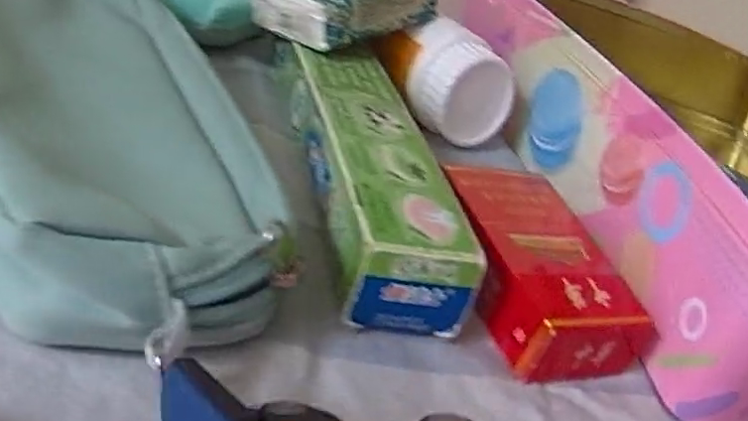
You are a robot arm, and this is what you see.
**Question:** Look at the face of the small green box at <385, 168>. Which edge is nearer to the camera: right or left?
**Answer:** the left edge

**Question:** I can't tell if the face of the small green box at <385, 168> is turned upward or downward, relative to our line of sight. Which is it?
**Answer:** upward

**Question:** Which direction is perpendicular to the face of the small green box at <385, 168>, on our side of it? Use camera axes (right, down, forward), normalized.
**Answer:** [0.30, -0.82, -0.49]

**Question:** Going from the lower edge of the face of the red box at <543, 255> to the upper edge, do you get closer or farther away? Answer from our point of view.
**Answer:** farther away

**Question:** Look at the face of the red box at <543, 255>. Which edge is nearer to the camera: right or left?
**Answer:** the left edge

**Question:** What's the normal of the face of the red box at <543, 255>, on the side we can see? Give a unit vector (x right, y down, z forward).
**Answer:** [0.32, -0.80, -0.51]

